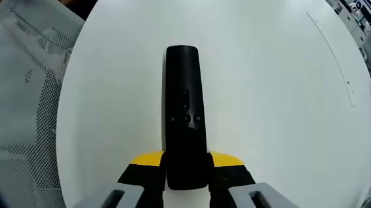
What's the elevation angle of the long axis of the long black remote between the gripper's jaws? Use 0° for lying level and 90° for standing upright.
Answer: 1°
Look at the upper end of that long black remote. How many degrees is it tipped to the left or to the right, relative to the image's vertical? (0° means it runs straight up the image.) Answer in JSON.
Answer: {"direction": "left", "degrees": 4}
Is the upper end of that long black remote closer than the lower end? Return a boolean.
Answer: false
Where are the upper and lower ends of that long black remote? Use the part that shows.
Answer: [180, 45] and [189, 189]
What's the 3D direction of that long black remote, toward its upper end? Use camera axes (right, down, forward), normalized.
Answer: [-0.06, -0.95, 0.29]
